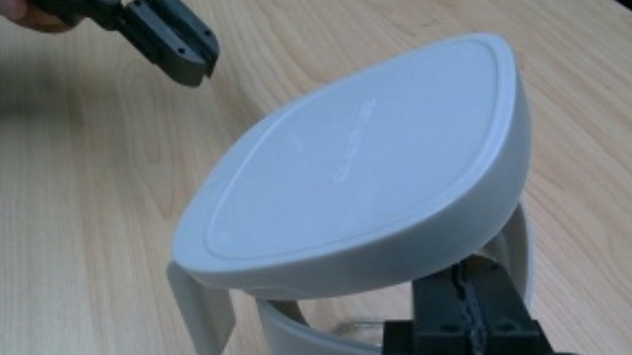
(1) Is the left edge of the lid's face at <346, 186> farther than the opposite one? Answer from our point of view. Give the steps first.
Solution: Normal (right, down, forward): (-0.48, -0.75, -0.46)
Result: Yes.
